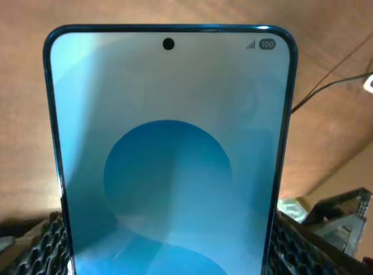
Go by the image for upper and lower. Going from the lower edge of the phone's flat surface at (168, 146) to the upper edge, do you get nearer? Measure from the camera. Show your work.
Normal (right, down, forward): (0.06, 0.27, -0.96)
Result: yes
